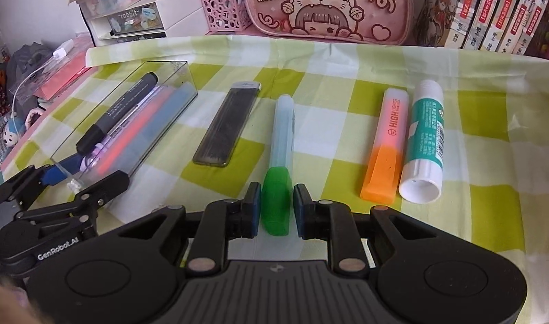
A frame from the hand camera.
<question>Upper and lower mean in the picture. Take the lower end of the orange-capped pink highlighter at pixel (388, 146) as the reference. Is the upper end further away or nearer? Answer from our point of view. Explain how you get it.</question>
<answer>Ends: upper (396, 88); lower (376, 202)
Axis, lower to upper (right, down, forward): [0.42, -0.75, 0.52]
Result: further away</answer>
